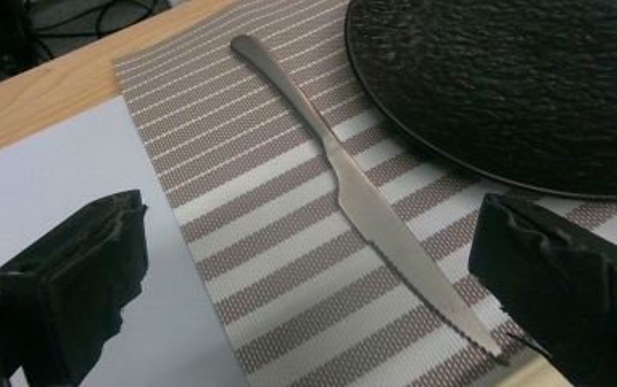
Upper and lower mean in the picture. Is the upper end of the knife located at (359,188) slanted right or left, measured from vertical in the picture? Left.
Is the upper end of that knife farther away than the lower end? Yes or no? Yes.
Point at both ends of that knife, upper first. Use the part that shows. (244,29) and (489,370)
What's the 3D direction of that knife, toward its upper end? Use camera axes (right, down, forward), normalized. [-0.49, -0.78, 0.38]
